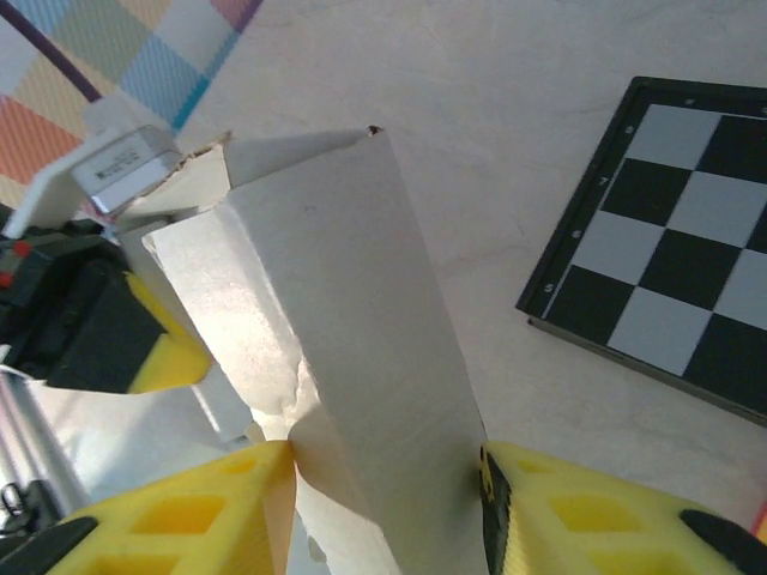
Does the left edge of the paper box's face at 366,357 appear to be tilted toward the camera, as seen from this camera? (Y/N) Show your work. Normal (right, down, forward): [0.60, 0.02, -0.80]
Result: Y
